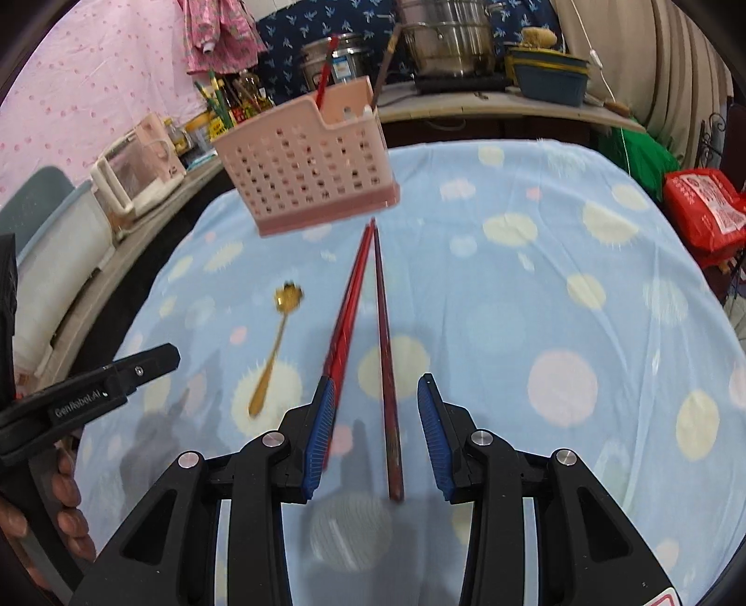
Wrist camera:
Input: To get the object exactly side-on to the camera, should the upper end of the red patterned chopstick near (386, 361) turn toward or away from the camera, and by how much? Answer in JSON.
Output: {"turn": "toward", "degrees": 41}
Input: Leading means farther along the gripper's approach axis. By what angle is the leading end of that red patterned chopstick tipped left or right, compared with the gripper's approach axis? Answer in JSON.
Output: {"direction": "left", "degrees": 3}
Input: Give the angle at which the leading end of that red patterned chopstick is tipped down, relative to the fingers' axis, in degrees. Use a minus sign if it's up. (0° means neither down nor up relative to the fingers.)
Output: -35
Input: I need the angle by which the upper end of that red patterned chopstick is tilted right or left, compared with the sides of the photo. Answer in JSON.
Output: {"direction": "left", "degrees": 4}
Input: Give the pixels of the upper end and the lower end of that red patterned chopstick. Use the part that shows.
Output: (375, 219) and (396, 501)
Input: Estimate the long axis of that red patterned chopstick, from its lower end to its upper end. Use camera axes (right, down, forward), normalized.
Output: (-0.04, -0.73, 0.68)
